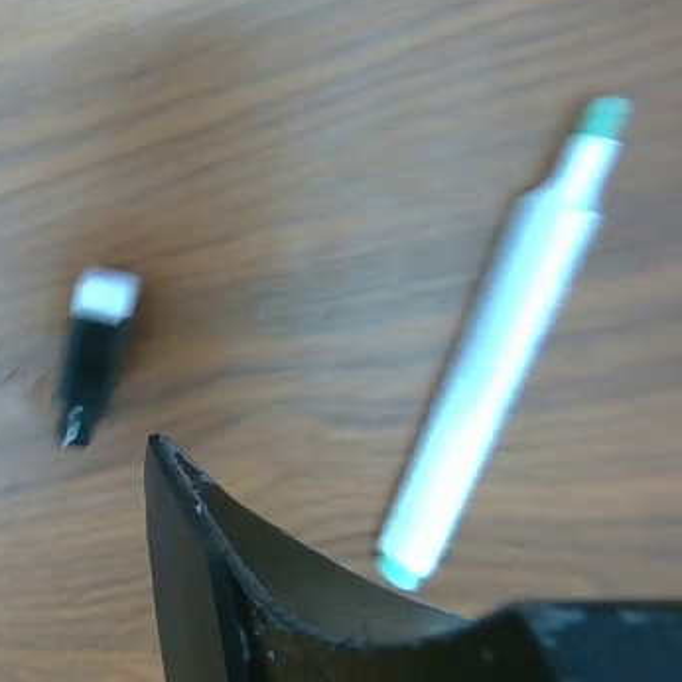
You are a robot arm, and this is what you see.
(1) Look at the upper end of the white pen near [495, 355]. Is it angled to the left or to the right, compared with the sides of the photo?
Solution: Right.
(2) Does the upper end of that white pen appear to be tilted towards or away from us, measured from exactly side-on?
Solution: Towards.
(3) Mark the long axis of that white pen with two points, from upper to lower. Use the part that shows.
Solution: [612, 97] and [390, 583]
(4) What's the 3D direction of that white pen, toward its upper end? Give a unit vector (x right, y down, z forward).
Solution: [0.33, -0.92, -0.23]
